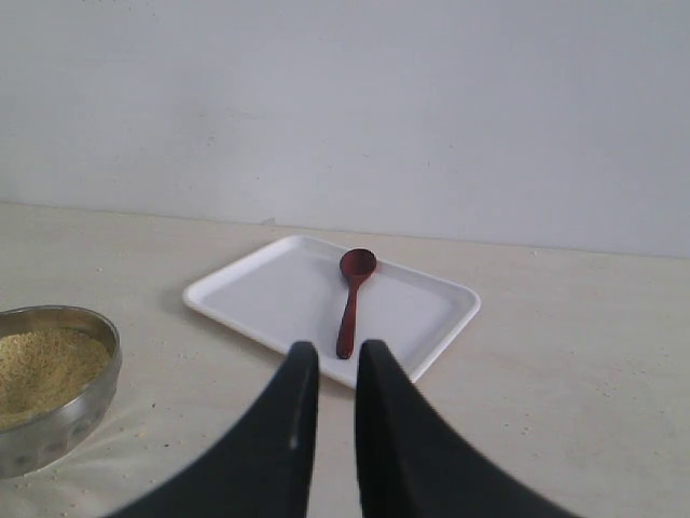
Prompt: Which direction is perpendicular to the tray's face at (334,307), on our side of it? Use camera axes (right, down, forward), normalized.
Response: x=0.01, y=-0.88, z=-0.47

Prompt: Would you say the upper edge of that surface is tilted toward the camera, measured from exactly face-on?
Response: No.

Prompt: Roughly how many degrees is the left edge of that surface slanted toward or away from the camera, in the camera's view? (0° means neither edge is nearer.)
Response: 0°.

